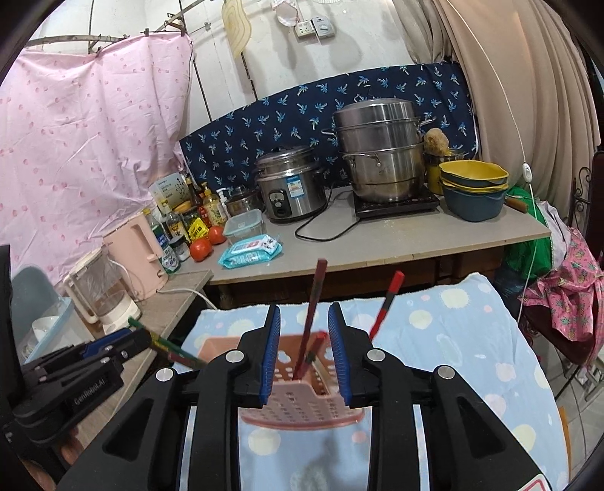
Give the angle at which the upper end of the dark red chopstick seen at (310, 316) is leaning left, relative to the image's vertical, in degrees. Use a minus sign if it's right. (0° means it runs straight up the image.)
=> -13
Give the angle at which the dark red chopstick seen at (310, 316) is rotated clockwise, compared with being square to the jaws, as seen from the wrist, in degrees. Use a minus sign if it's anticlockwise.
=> 10
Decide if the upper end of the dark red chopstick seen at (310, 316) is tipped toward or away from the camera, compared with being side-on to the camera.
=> toward the camera
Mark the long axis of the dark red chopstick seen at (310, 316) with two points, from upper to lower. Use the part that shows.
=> (323, 258) and (296, 374)
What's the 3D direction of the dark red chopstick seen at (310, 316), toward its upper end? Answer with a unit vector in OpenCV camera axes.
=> (0.18, -0.96, -0.21)
